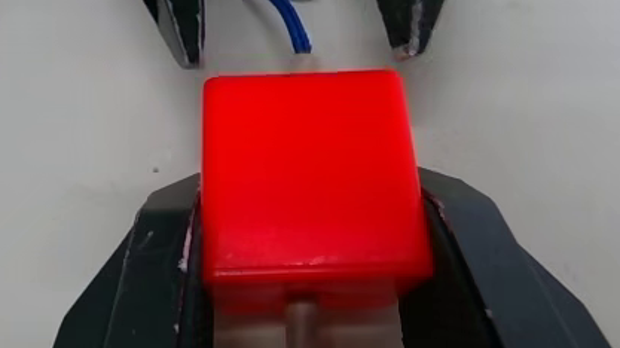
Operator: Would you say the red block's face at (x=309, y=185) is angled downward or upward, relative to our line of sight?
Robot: up
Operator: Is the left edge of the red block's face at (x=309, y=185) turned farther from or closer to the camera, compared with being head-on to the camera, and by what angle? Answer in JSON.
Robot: {"direction": "closer", "degrees": 2}
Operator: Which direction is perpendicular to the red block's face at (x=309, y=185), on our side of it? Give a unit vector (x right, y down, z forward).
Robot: x=0.04, y=-0.44, z=-0.90
